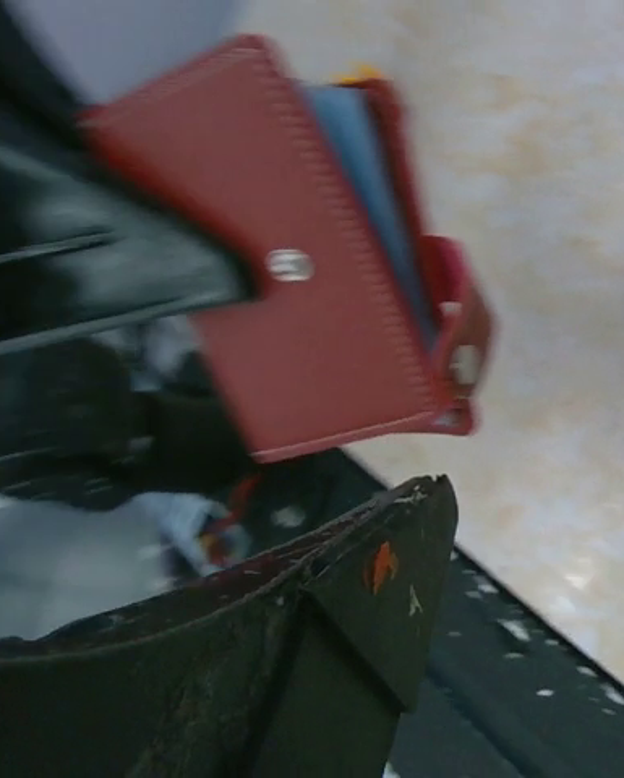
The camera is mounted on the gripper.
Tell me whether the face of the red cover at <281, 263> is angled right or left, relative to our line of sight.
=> Left.
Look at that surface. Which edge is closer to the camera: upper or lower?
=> The upper edge.
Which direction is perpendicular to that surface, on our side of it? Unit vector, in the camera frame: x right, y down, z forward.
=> x=-0.58, y=0.43, z=-0.69
